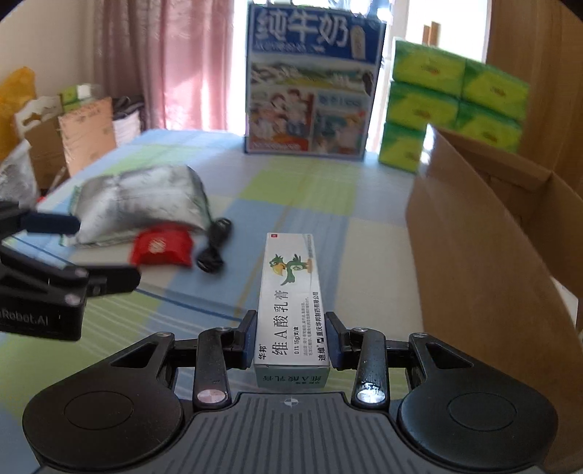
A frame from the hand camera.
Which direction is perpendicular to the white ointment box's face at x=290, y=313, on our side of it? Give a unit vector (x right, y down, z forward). (0.00, -0.76, -0.65)
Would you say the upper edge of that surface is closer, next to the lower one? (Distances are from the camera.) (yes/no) No
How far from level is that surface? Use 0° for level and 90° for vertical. 5°
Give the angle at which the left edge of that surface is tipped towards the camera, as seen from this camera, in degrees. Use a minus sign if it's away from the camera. 0
